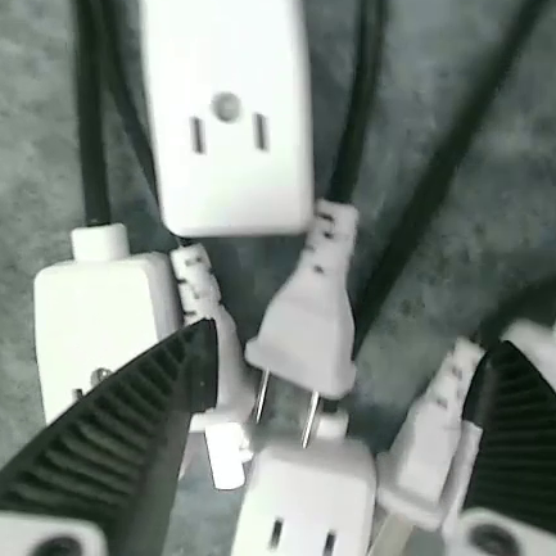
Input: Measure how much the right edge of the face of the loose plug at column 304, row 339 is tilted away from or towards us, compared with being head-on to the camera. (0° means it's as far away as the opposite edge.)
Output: 8° towards.
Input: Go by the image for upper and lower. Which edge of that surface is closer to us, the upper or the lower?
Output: Upper.
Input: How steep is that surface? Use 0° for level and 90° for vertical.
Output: 12°.
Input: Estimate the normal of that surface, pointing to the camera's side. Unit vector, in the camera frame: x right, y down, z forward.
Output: x=-0.18, y=0.08, z=-0.98
